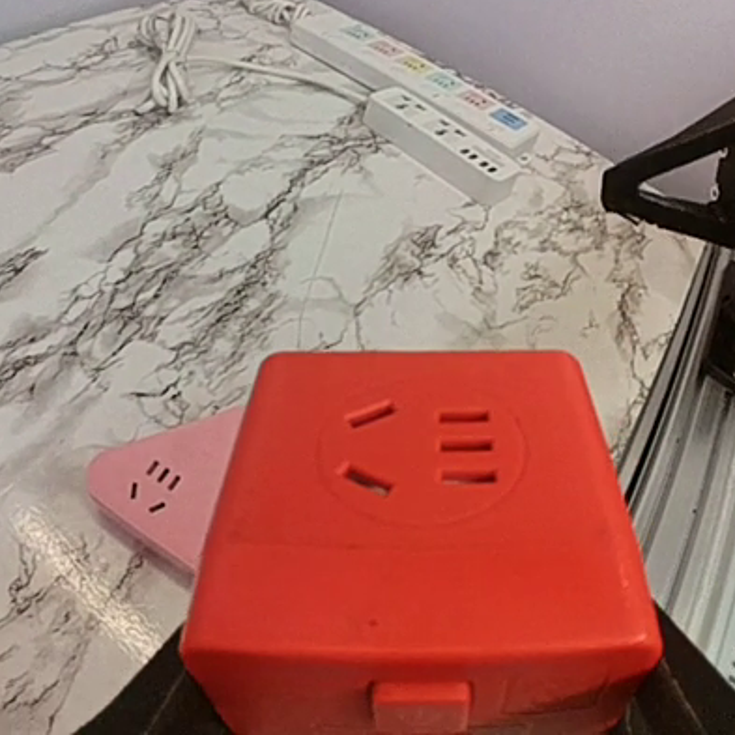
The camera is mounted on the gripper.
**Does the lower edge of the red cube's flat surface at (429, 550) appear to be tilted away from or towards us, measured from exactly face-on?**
Towards us.

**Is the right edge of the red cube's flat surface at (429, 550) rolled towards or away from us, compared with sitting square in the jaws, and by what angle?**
1 degree away from us.

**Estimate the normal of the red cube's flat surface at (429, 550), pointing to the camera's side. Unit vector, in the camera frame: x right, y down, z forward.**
x=-0.05, y=-0.79, z=-0.61

